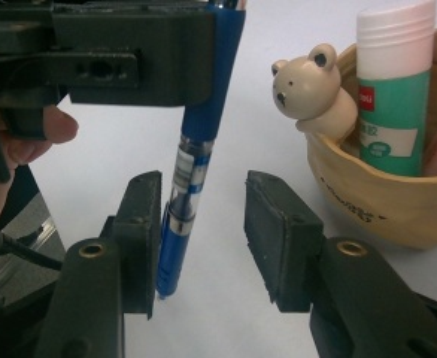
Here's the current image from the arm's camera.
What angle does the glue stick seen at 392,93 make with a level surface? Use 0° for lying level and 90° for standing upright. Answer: 57 degrees.
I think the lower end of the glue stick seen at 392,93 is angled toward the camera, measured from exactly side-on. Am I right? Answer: No.
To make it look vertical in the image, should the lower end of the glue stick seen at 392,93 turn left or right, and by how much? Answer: Turn it right by 2 degrees.
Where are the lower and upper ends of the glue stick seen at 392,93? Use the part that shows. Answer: 390,175 and 395,2
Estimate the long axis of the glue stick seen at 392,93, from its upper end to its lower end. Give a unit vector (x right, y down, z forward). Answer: x=0.20, y=0.87, z=0.45
